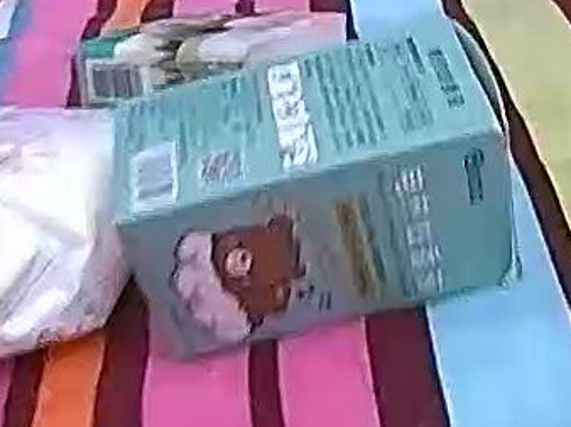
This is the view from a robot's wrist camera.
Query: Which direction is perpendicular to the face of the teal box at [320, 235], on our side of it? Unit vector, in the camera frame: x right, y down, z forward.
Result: (0.10, 0.62, -0.78)
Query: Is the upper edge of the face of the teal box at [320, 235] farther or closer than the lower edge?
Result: closer
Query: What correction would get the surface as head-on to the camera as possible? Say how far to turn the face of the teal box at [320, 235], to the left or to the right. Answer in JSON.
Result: {"turn": "left", "degrees": 9}
